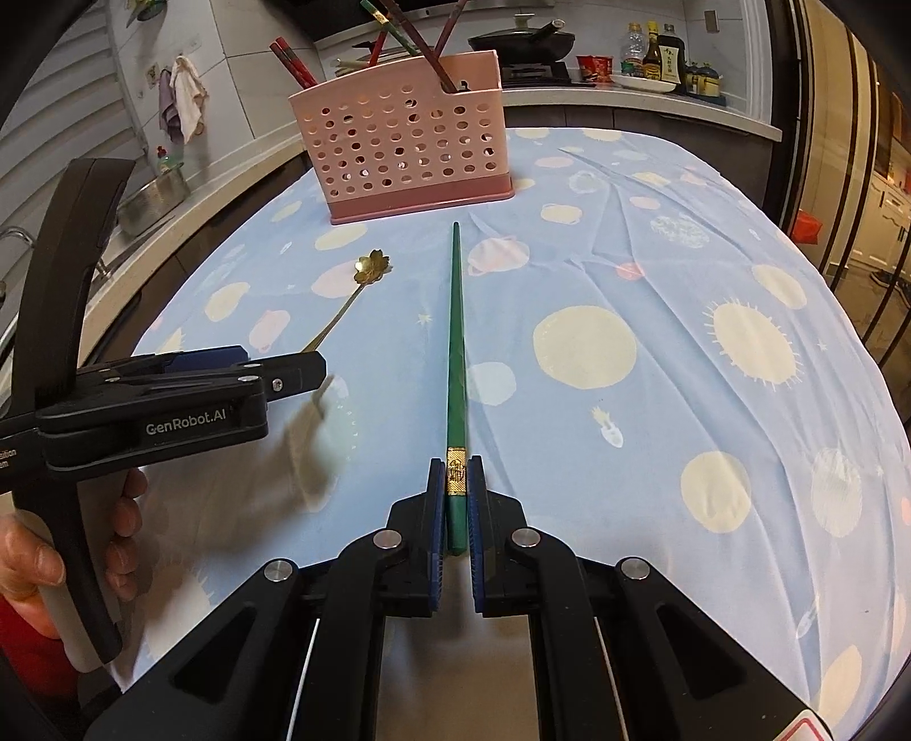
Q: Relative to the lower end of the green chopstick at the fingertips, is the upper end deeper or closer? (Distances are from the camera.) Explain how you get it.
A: Ends: upper (456, 222); lower (457, 554)
Axis, lower to upper (right, down, forward): [0.00, -0.73, 0.69]
Result: deeper
